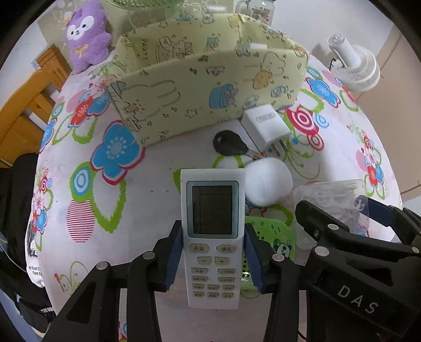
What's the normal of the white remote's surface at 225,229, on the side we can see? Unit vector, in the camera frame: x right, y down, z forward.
x=-0.14, y=-0.08, z=-0.99
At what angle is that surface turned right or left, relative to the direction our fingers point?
9° left
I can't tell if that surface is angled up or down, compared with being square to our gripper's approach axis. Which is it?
up
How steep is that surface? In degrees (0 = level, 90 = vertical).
18°
